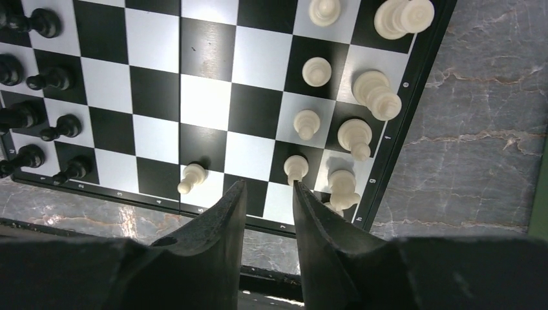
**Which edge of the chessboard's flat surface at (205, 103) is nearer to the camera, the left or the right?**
The right edge.

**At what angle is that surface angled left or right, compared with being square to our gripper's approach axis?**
Left by 8 deg.

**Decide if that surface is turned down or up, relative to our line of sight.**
Down.

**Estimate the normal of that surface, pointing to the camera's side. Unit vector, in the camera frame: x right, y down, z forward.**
x=-0.12, y=0.42, z=-0.90

